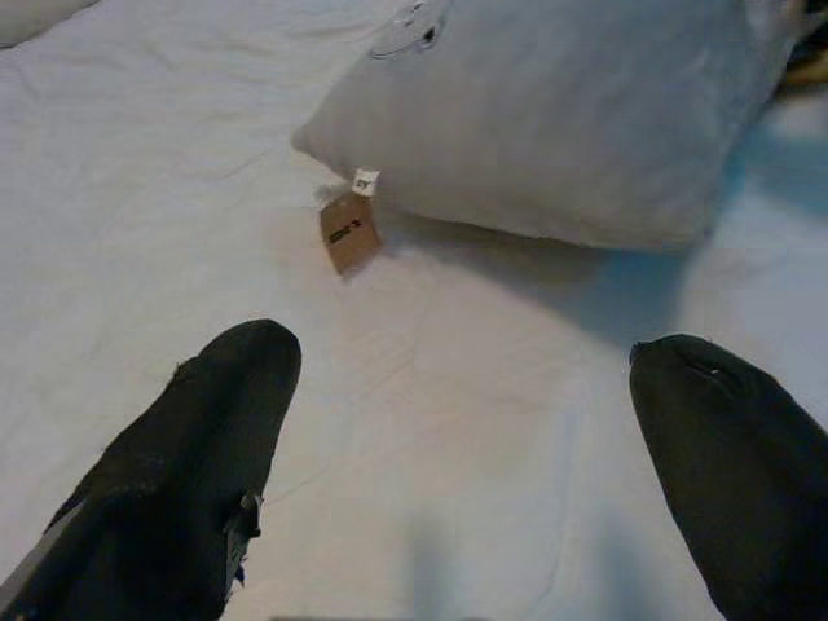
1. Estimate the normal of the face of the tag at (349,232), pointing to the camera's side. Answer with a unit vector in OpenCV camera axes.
(0.69, 0.32, -0.65)
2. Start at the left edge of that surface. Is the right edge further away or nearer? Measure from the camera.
further away
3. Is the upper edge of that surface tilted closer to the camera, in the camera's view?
yes
